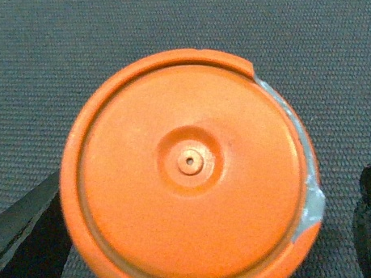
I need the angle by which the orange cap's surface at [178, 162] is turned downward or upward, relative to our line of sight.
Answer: 2 deg upward
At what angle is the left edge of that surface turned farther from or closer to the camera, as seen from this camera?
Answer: 0 deg
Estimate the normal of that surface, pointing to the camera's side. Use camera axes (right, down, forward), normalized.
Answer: (0.02, -0.11, -0.99)
